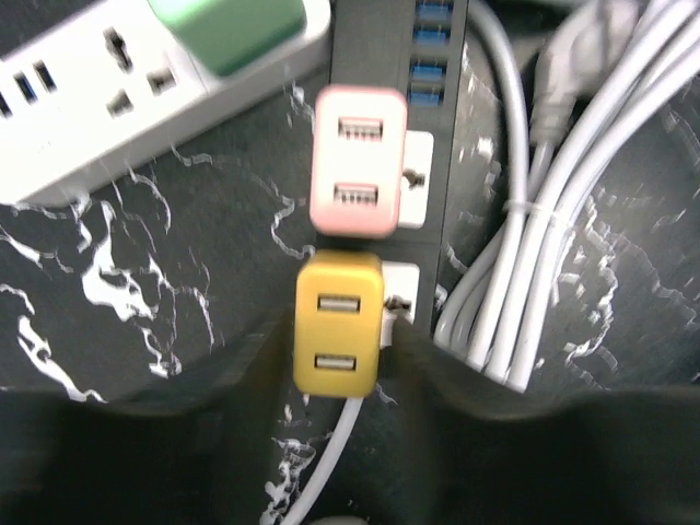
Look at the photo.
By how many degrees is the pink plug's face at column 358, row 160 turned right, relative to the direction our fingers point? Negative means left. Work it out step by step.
Normal (right, down, forward): [-0.05, 0.10, -0.99]
Fingers: [0.00, -0.76, 0.65]
Result: -5

